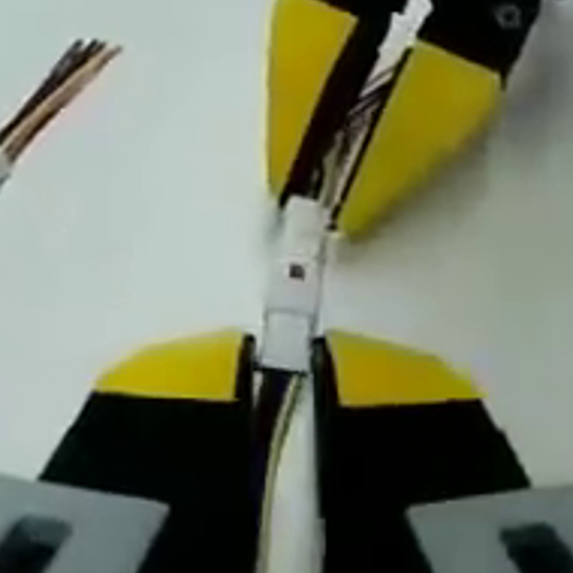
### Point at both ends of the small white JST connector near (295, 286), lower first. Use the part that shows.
(281, 370) and (308, 202)

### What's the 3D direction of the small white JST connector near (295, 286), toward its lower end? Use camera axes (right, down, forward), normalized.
[-0.15, 0.89, -0.44]

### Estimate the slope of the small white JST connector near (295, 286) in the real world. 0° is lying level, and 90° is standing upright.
4°

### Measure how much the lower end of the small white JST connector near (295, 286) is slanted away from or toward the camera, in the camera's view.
toward by 27°

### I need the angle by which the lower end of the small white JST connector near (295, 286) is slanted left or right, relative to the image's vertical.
left by 9°

